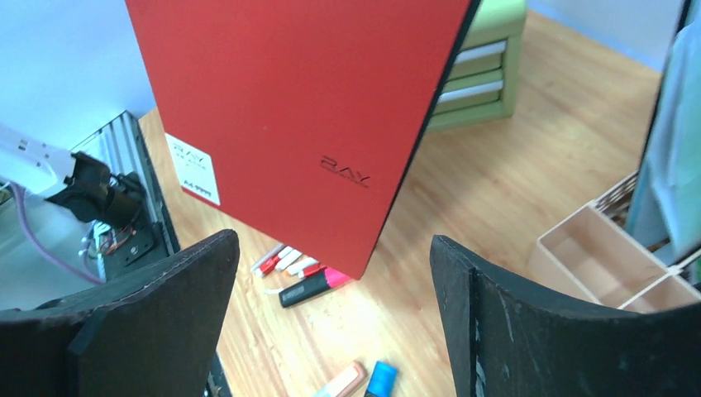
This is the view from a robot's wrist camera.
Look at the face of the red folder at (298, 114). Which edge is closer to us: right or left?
Right
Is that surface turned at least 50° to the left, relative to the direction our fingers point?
Nope
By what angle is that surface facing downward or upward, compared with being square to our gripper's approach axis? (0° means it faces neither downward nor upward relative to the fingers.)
3° up
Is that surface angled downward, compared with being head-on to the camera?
Yep
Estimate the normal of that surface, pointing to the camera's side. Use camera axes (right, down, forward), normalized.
[-0.43, 0.66, -0.61]
